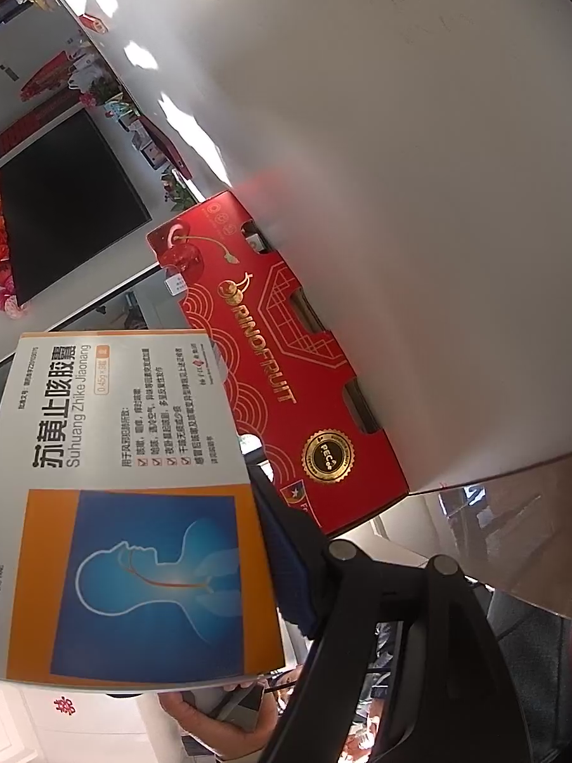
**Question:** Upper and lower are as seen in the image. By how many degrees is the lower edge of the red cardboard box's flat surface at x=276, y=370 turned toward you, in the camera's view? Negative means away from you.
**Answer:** 17

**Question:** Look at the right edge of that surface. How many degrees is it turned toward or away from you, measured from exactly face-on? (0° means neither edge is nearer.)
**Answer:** Toward me by 4°

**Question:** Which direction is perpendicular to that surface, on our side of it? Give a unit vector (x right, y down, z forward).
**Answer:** [-0.05, -0.27, -0.96]

